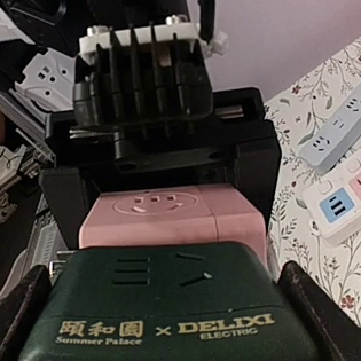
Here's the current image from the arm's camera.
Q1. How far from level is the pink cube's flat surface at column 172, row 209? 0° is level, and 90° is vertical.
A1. 45°

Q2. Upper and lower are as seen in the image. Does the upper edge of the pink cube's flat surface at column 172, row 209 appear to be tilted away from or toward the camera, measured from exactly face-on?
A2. Away

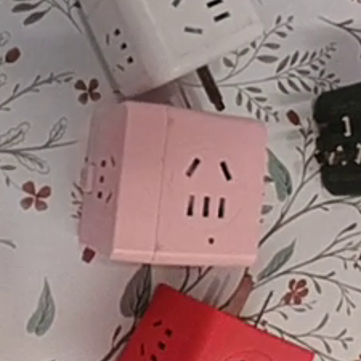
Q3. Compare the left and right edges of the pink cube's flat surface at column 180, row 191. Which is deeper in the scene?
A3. Right

